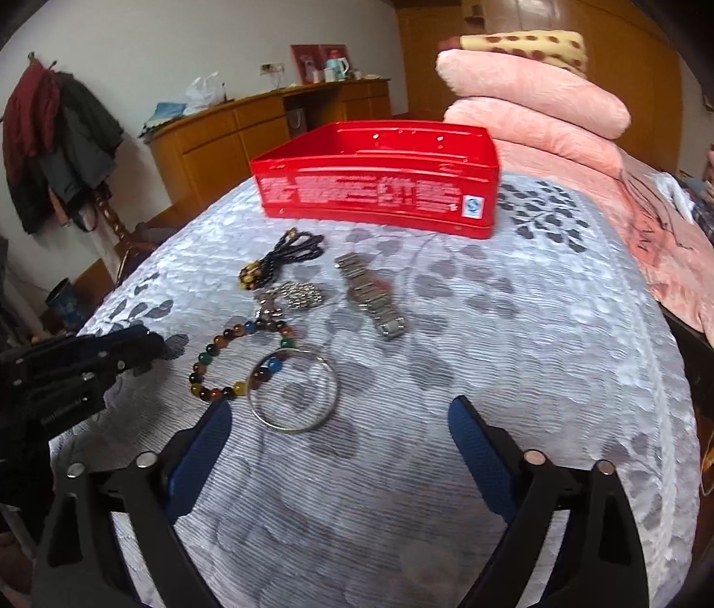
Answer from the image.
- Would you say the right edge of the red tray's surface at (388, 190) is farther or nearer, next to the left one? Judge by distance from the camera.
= nearer
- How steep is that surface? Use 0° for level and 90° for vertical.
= 89 deg
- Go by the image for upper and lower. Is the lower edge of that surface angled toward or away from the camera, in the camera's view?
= away
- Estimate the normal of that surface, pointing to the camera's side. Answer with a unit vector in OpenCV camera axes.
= (-0.35, 0.67, -0.66)
